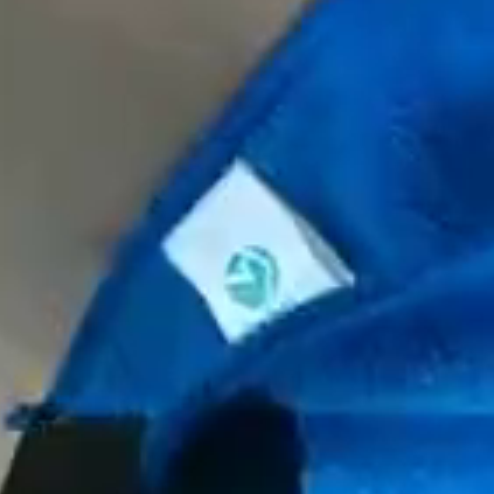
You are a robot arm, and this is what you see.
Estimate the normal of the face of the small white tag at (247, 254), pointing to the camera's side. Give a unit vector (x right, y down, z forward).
(-0.13, 0.52, -0.85)
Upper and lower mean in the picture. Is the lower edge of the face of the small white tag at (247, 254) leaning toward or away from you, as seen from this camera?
Away.
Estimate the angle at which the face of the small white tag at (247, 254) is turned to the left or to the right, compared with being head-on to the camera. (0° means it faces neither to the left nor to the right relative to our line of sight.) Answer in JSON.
{"direction": "left", "degrees": 8}
